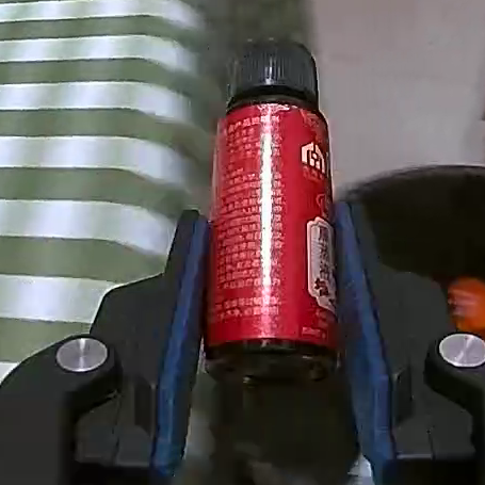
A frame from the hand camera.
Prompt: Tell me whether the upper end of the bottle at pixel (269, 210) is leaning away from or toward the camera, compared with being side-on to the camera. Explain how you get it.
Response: Ends: upper (269, 40); lower (269, 380)
Axis, lower to upper (right, down, forward): (0.02, -0.86, 0.51)
Result: away

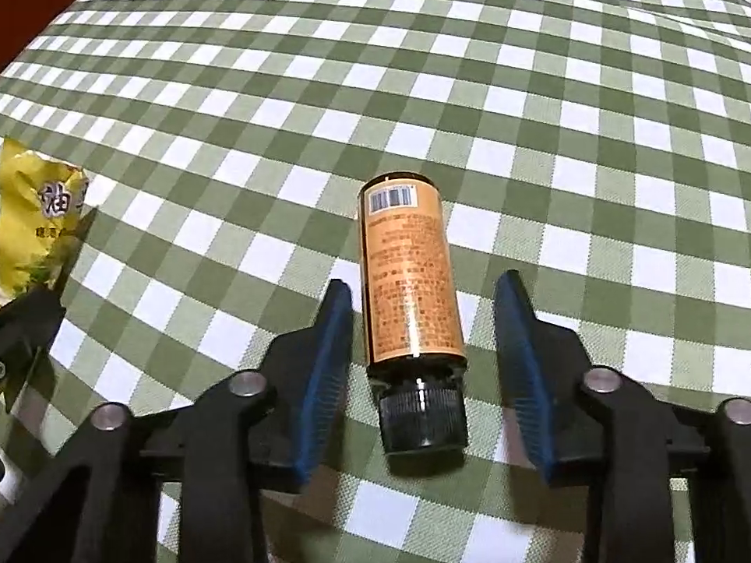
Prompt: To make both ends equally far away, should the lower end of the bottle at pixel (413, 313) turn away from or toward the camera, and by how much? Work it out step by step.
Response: Ends: lower (425, 452); upper (401, 172)
Axis, upper to lower (right, down, forward): (0.04, 0.91, -0.41)
Result: turn it 22° away from the camera

